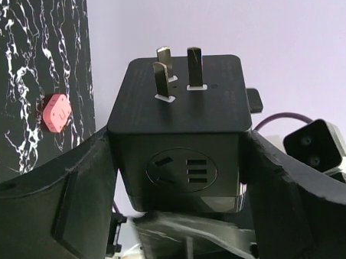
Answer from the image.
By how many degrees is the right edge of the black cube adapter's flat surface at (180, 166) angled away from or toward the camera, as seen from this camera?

7° toward the camera

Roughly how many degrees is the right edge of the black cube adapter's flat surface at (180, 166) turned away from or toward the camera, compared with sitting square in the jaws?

3° toward the camera

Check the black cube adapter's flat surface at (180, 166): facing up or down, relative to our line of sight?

down

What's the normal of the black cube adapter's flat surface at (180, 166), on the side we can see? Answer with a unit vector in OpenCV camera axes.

(-0.10, 0.66, -0.74)

